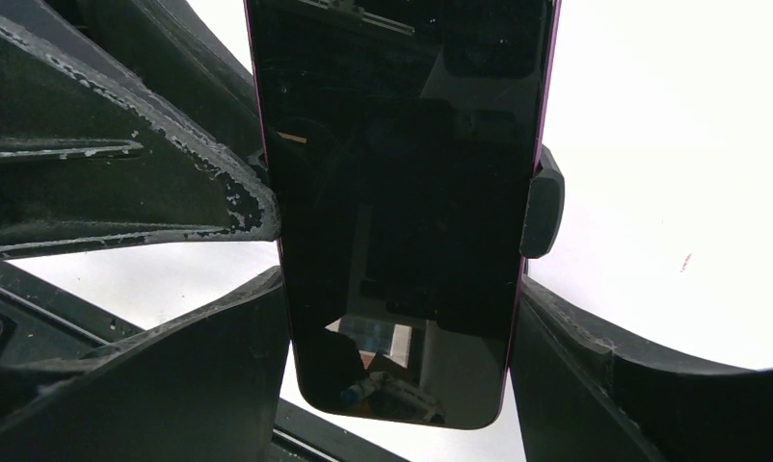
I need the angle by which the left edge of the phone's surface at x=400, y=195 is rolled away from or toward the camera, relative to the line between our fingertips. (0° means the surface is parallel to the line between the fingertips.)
4° away
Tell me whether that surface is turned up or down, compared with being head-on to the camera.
down
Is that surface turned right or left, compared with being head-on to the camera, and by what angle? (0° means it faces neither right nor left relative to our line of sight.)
5° left
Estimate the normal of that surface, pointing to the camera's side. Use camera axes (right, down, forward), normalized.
(-0.12, 0.42, -0.90)
